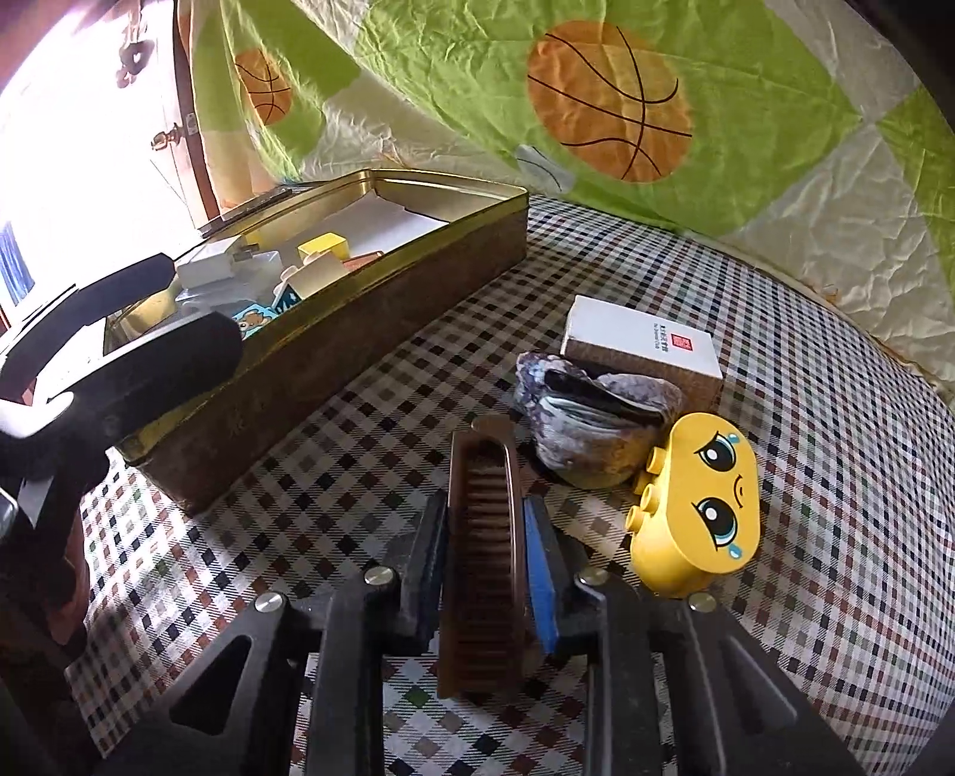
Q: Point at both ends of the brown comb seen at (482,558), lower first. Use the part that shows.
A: (481,699) and (484,415)
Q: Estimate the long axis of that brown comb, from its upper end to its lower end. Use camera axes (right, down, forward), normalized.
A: (-0.02, 0.77, -0.63)
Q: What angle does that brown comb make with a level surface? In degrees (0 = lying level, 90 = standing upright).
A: 3 degrees
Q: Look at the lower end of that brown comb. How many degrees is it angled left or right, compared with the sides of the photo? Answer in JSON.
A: {"direction": "left", "degrees": 1}
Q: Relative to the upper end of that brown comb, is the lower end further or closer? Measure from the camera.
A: closer
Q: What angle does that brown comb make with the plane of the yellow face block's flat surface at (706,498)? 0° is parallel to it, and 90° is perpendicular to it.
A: 5 degrees
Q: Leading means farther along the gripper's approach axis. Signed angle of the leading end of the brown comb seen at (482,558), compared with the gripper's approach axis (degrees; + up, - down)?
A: 39
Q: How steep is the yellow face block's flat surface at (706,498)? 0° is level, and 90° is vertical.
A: 1 degree
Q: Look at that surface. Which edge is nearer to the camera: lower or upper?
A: lower
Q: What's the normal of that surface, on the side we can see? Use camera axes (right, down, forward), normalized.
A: (-0.03, -0.69, -0.72)
